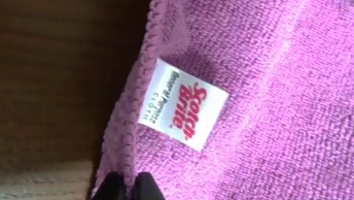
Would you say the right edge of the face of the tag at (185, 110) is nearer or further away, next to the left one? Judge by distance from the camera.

further away

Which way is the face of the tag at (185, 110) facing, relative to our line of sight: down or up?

down

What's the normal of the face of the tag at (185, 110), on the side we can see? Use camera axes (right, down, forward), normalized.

x=0.49, y=0.23, z=-0.84

